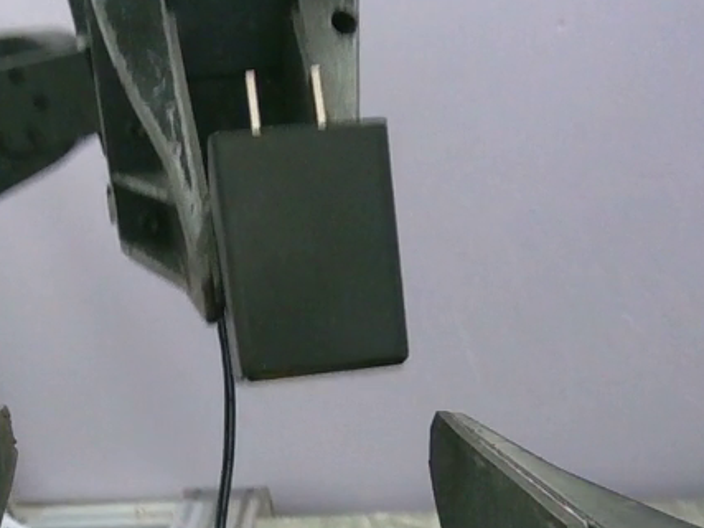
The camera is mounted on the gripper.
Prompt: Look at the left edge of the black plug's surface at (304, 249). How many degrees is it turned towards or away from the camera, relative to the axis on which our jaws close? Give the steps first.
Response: Normal (right, down, forward): [0.14, -0.13, -0.98]
Line between the fingertips: [0.99, 0.01, 0.13]
Result: 0°

